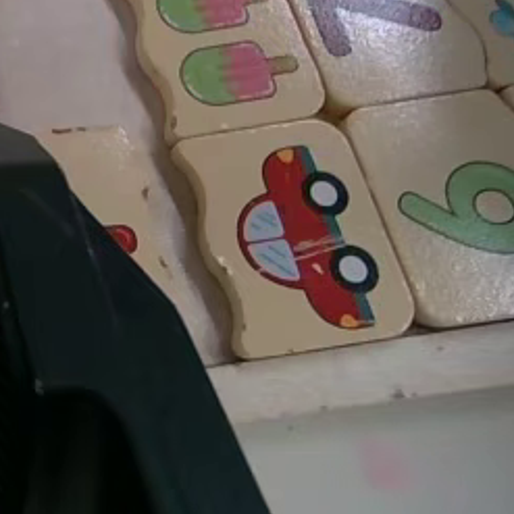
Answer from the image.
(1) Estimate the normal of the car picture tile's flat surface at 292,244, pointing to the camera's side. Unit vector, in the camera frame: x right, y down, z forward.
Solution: [0.33, -0.22, -0.92]
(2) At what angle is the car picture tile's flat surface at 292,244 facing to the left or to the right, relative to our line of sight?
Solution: 22 deg to the right.
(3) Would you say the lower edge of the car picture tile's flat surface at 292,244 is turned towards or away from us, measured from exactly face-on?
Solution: Towards us.
